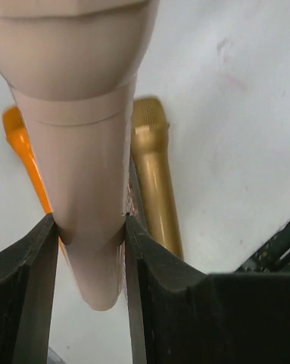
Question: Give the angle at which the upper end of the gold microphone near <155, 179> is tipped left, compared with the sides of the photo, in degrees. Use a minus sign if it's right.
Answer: 10

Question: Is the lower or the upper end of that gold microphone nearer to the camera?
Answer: the upper end

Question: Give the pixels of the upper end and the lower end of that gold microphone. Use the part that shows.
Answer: <141, 98> and <168, 260>

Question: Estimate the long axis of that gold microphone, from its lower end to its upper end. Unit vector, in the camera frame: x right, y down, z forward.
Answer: x=-0.17, y=-0.96, z=-0.22

